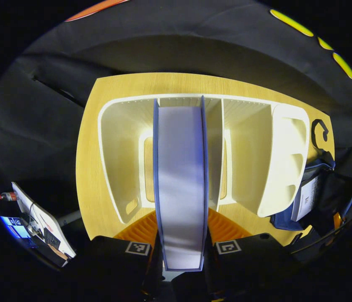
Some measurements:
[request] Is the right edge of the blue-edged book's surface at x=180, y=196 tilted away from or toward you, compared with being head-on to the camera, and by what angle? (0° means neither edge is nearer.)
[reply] toward by 4 degrees
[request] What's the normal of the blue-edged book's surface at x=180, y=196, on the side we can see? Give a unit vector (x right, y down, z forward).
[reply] (-0.10, -0.15, -0.98)
